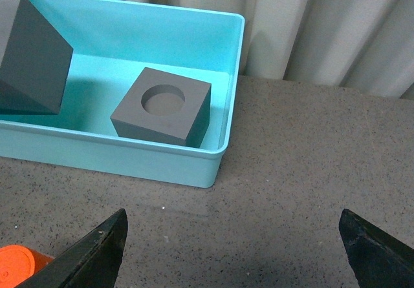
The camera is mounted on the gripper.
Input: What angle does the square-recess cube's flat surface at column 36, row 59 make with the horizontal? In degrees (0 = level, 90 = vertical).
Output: 76°.
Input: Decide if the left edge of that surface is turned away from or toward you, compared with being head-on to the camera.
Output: Toward.
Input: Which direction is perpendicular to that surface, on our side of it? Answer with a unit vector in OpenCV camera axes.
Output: x=0.97, y=-0.03, z=-0.23
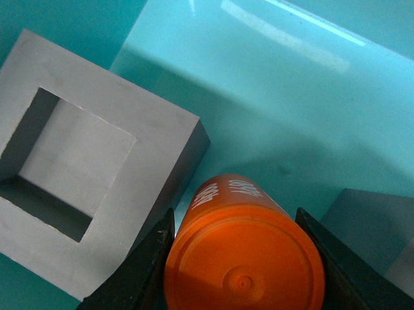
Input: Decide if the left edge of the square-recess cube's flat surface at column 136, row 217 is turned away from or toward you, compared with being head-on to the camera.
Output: Away.
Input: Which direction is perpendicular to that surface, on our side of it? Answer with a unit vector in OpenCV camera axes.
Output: x=-0.08, y=-0.08, z=-0.99
